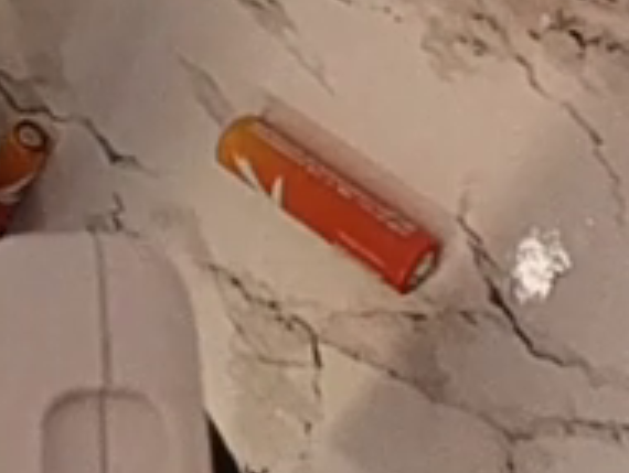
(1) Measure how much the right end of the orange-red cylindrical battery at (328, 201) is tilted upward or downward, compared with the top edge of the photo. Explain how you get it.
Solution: Ends: right (433, 269); left (224, 133)
Result: 33 deg down.
